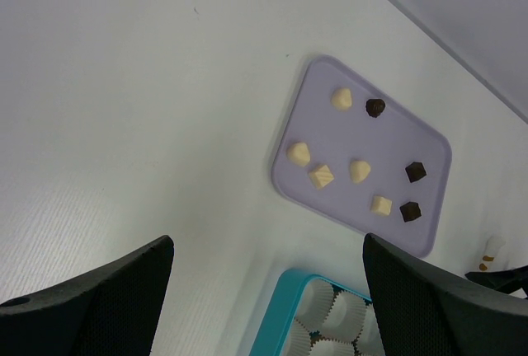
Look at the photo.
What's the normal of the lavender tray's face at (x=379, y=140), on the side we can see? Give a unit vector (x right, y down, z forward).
[0.41, -0.13, -0.90]

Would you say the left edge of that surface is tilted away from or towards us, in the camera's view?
Towards us

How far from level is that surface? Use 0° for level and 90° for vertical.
0 degrees

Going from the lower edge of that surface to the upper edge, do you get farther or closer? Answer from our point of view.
Farther

